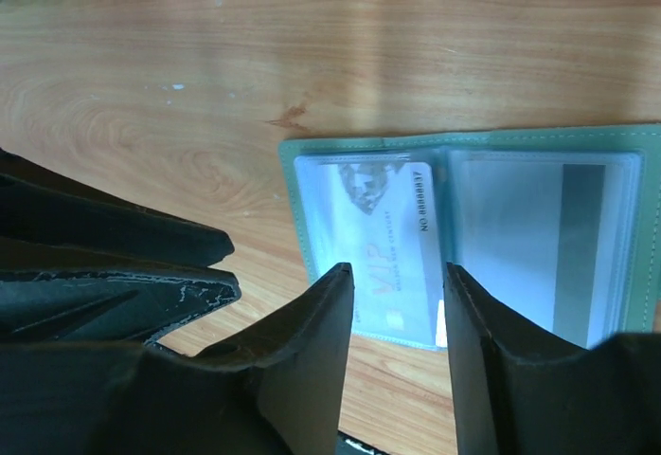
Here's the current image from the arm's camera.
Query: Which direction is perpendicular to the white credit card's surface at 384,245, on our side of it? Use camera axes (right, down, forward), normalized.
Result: (-0.54, 0.38, -0.75)
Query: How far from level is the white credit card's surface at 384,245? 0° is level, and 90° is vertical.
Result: 1°
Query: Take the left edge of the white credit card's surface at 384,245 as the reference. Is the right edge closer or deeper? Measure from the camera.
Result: closer
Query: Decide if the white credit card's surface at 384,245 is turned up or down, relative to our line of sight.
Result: down
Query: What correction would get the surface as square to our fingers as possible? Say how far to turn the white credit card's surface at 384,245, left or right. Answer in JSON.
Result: {"turn": "right", "degrees": 26}
